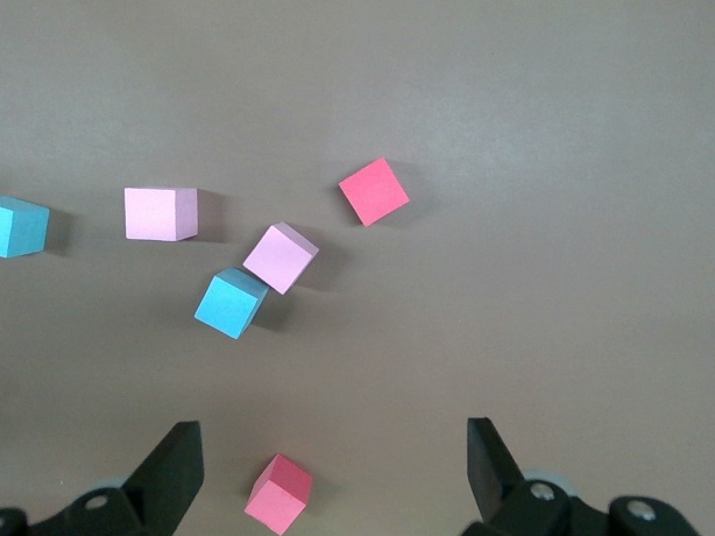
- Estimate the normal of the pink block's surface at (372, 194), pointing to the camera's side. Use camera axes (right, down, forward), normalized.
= x=-0.09, y=0.17, z=-0.98
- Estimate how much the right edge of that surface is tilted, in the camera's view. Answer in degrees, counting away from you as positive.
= -3
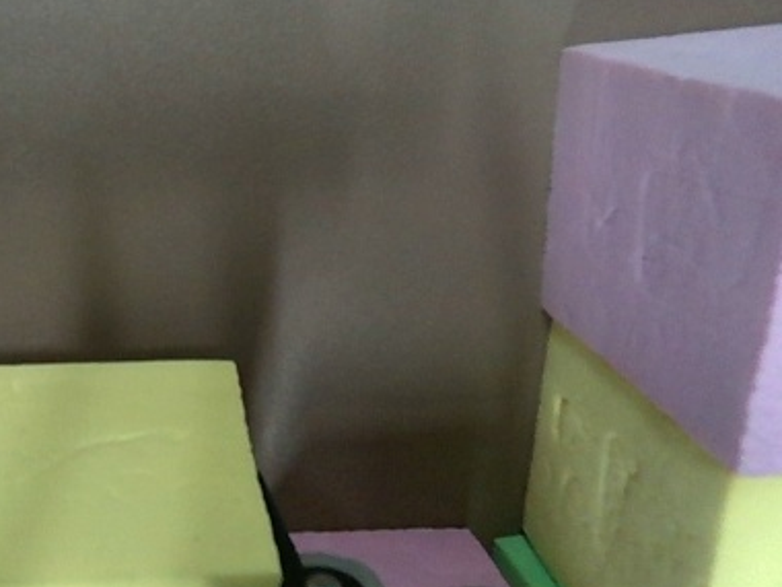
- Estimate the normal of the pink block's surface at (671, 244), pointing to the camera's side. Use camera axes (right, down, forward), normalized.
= x=-0.95, y=0.10, z=-0.28
